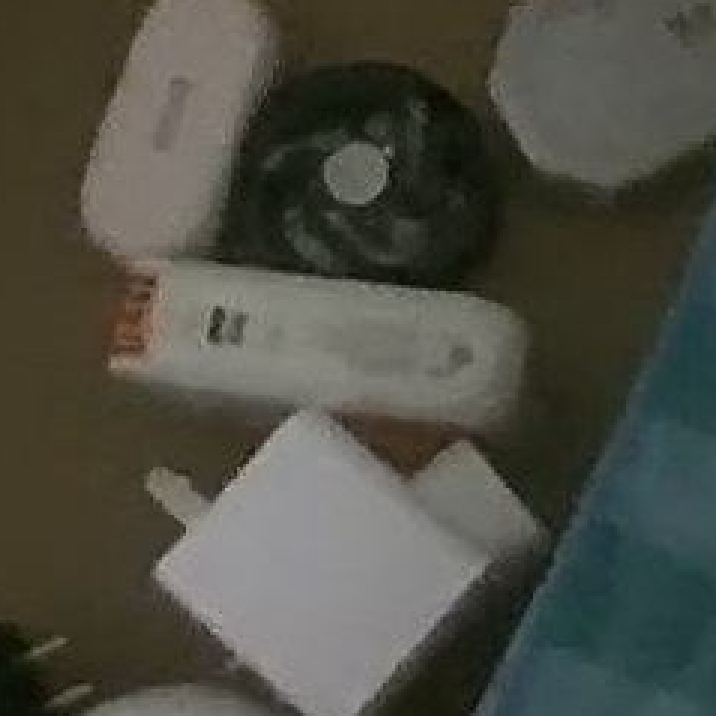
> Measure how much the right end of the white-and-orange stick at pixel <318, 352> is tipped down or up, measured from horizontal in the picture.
down by 5 degrees
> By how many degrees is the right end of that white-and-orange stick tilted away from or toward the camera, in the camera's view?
toward by 19 degrees
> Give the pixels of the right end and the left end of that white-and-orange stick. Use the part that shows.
<525, 369> and <112, 330>
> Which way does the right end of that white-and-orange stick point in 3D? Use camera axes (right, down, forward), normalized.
[0.95, 0.08, -0.30]
